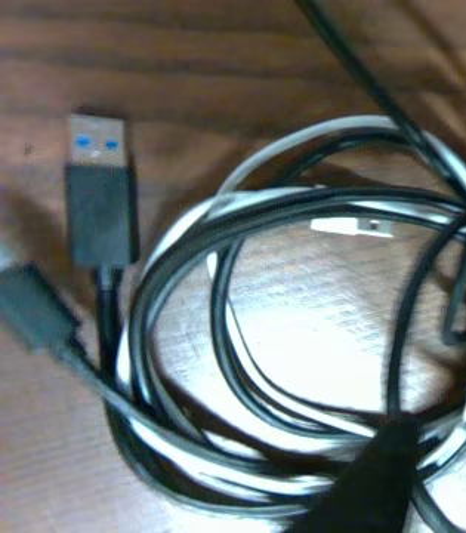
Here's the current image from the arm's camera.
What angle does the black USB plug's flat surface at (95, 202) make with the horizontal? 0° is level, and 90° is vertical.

3 degrees.

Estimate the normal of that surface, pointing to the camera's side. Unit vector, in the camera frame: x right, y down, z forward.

x=-0.07, y=0.17, z=-0.98

